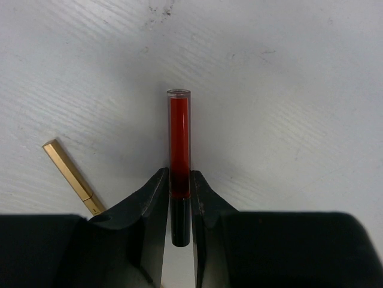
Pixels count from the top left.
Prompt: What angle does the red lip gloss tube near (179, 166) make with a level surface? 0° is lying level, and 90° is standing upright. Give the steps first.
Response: Ends: lower (180, 246); upper (179, 89)
Axis, upper to lower (right, down, forward): [-0.01, 0.94, 0.34]
Up: [0.18, 0.35, -0.92]
Result: 1 deg

